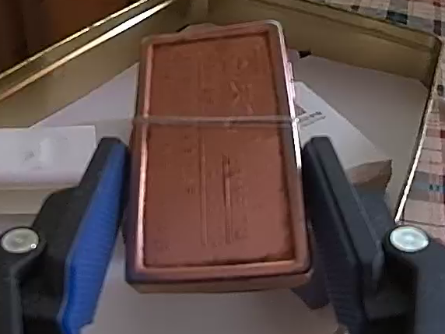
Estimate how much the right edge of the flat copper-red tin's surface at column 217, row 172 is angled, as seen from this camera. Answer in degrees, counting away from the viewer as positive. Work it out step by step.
Normal (right, down, forward): [-0.11, -0.43, -0.89]
Result: -8
